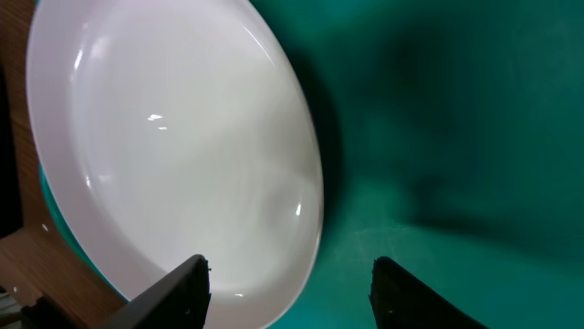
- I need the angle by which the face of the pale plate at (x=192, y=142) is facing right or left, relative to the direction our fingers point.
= 25 degrees left.
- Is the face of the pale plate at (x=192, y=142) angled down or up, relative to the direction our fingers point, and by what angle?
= 7 degrees up.
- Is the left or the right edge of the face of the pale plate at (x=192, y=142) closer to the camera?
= Right.
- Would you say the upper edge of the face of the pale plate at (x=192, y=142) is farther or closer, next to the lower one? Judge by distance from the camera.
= Closer.
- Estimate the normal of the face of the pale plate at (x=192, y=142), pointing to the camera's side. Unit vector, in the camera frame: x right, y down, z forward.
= x=-0.43, y=0.27, z=-0.86
